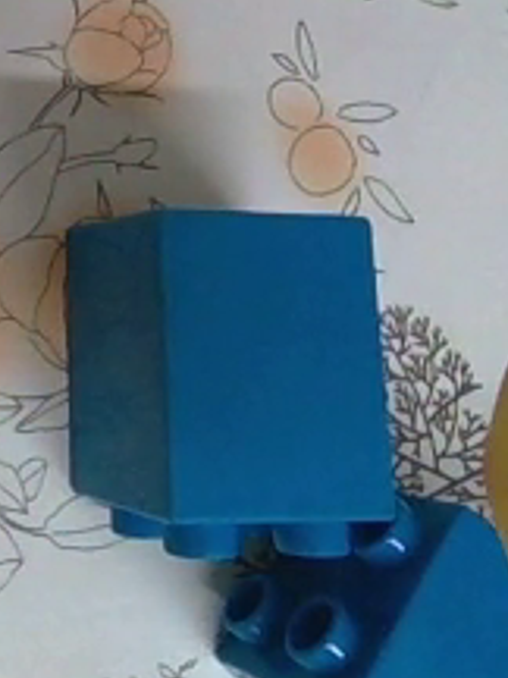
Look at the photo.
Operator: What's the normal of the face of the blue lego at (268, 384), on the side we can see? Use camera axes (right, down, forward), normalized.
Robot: [0.49, -0.02, -0.87]
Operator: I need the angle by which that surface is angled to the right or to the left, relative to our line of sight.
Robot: 30 degrees to the right
